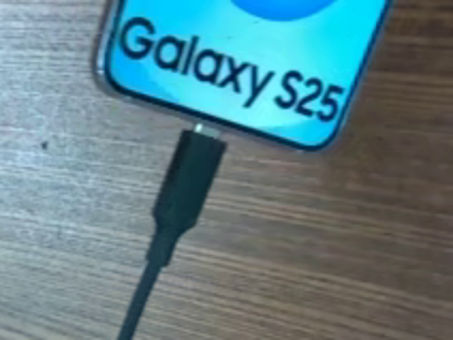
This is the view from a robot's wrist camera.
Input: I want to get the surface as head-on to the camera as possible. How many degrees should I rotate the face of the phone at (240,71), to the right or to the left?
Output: Turn it 18° left.
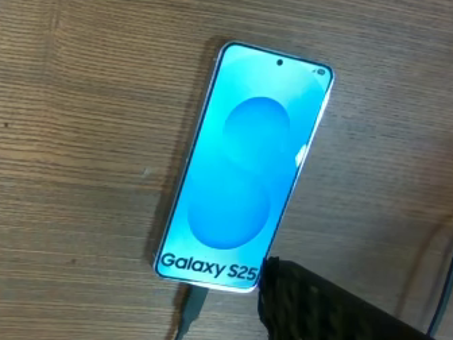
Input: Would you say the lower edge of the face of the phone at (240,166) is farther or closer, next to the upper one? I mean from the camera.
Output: Farther.
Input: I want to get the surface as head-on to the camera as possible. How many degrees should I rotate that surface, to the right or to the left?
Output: Turn it 27° left.
